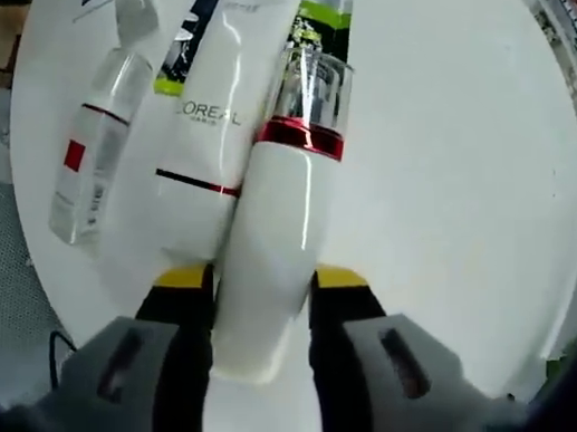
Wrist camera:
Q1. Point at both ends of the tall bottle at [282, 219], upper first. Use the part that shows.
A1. [324, 53] and [228, 378]

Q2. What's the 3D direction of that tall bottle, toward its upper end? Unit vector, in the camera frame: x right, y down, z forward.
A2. [0.27, -0.96, -0.05]

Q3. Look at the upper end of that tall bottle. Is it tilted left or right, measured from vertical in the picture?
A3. right

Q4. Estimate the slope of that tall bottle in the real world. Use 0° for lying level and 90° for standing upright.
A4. 1°

